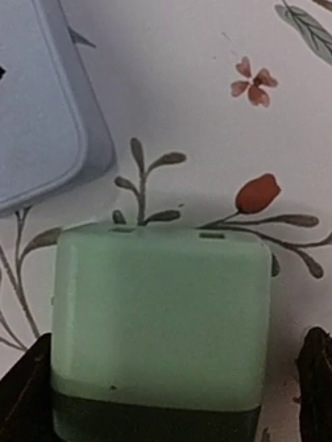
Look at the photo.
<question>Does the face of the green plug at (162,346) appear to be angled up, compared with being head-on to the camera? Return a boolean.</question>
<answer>False</answer>
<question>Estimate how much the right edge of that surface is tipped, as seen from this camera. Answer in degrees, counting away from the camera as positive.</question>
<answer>-4</answer>
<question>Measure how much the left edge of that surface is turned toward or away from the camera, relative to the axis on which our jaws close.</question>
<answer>Away by 2 deg</answer>
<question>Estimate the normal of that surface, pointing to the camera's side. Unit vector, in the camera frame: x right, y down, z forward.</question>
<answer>[-0.07, 0.07, -1.00]</answer>
